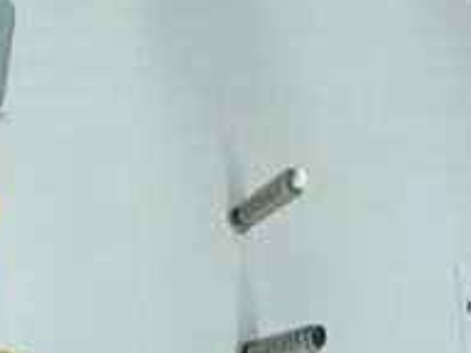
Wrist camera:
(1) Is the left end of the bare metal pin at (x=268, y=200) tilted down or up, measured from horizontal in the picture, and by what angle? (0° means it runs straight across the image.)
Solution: 35 deg down
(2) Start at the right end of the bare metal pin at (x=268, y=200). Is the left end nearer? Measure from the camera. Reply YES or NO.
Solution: NO
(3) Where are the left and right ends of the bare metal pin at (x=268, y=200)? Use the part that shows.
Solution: (x=232, y=225) and (x=304, y=173)
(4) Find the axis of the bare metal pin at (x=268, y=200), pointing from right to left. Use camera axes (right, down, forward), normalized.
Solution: (-0.55, 0.41, 0.73)
